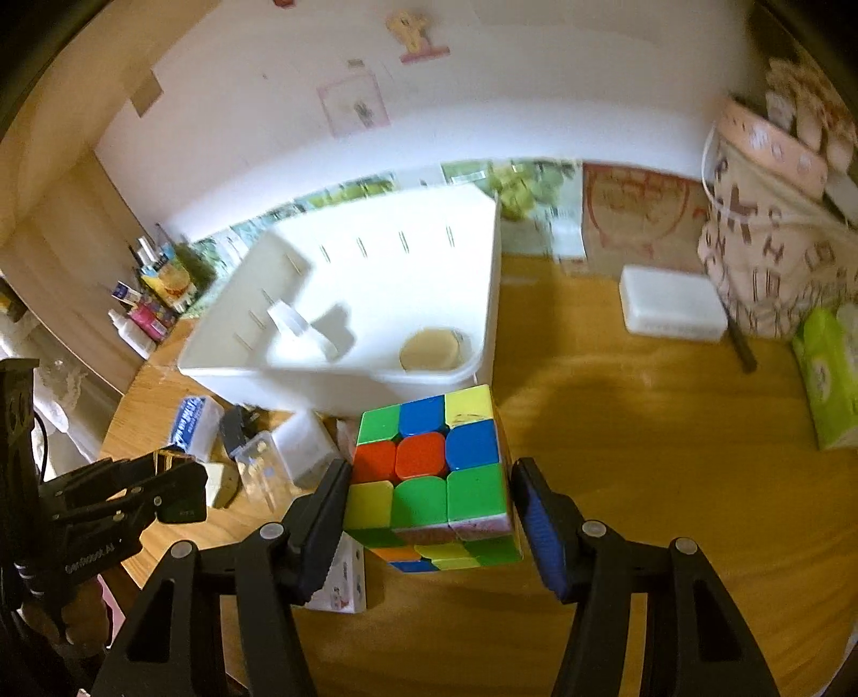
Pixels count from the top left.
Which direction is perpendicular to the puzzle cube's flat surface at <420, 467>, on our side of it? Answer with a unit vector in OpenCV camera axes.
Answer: (-0.29, -0.76, -0.59)
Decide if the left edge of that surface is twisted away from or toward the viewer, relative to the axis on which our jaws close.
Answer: Away from the viewer.
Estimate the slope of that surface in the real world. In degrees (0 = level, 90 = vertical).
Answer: 14°.
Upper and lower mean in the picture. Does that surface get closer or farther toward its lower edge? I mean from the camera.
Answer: Closer.
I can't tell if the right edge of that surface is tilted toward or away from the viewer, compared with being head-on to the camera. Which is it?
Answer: Toward the viewer.
